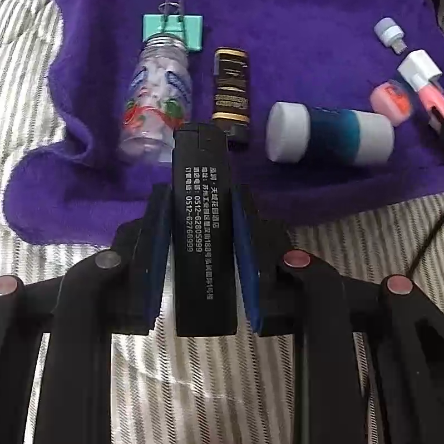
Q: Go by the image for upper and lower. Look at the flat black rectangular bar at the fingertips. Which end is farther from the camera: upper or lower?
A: Upper
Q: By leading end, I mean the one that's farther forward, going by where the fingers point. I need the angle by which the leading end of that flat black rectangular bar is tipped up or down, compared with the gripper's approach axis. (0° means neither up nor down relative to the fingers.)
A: 44 degrees up
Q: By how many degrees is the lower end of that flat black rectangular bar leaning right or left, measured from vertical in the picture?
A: 1 degree right
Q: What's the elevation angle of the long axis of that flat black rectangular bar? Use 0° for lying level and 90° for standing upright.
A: 4 degrees
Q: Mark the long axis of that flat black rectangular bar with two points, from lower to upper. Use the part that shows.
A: <204, 337> and <202, 122>
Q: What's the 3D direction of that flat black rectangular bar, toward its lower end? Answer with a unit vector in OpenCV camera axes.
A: (0.03, 0.98, -0.19)
